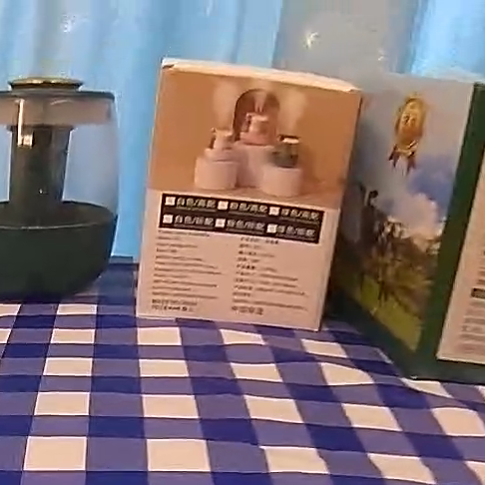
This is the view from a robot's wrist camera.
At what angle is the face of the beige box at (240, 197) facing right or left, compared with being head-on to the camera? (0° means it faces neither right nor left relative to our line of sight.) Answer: Right by 4°
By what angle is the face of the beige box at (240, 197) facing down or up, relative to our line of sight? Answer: Down by 8°
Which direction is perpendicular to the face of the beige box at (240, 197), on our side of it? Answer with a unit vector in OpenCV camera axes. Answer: x=0.07, y=0.20, z=-0.98
